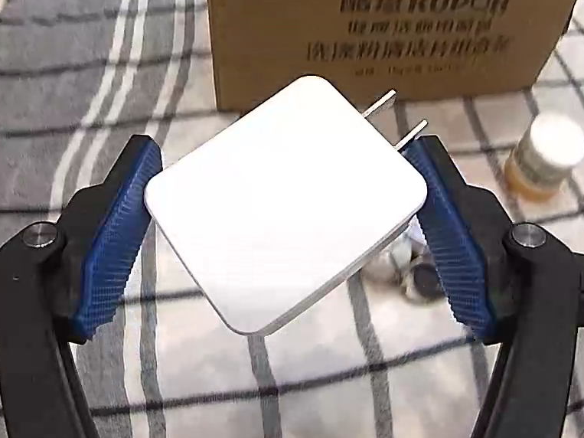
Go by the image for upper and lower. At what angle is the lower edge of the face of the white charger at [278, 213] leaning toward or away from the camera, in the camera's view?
Toward by 15 degrees.

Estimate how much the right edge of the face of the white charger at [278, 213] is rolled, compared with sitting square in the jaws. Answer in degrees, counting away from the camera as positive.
-4

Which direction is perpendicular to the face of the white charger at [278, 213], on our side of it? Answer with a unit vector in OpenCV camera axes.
x=-0.05, y=-0.25, z=-0.97

